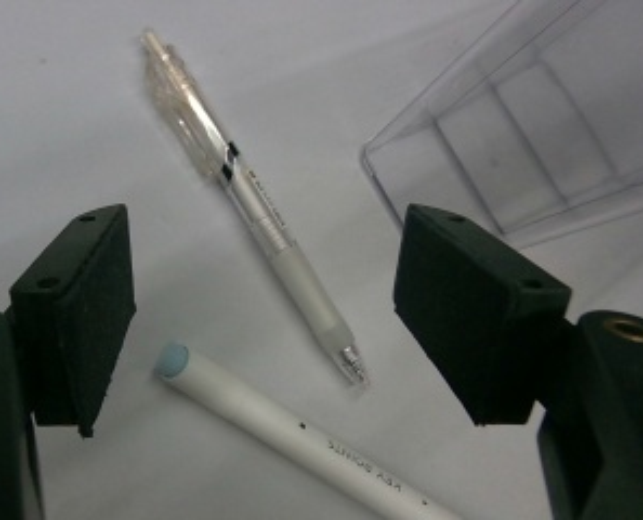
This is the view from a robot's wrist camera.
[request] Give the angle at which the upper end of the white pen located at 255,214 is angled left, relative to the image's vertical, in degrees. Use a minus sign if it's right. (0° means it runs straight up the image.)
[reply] 34
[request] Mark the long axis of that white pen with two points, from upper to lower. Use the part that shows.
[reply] 136,38 and 369,382
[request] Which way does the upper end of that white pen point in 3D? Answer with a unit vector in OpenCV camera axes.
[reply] [-0.56, -0.83, 0.03]
